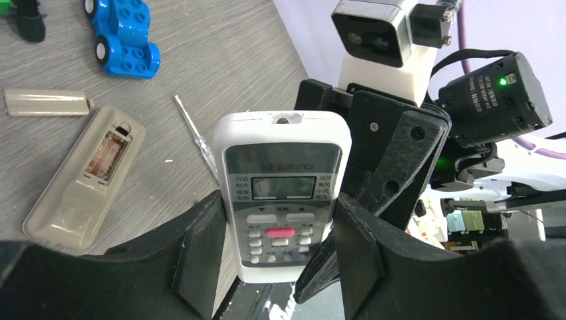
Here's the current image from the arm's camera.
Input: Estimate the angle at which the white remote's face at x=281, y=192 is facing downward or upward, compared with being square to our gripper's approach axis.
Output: upward by 8 degrees
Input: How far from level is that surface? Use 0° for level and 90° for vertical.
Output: 70 degrees
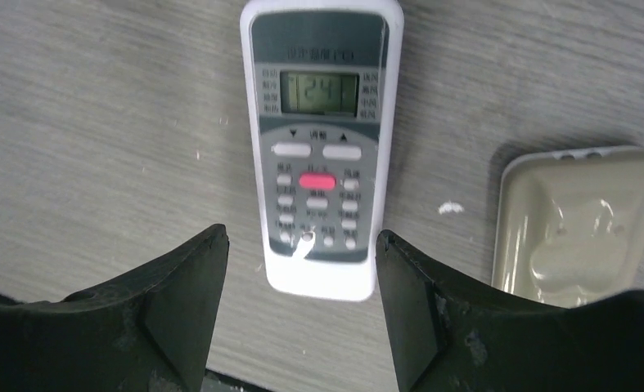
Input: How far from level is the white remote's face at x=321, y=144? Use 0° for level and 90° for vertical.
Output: 0 degrees
